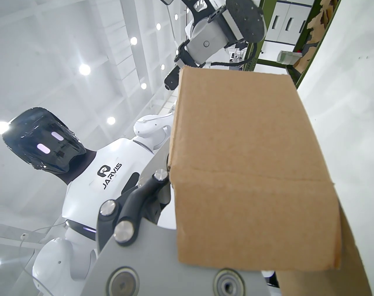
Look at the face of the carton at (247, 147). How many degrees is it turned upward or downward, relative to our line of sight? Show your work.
Normal (right, down, forward): x=0.00, y=-0.47, z=-0.88
Result: upward by 31 deg
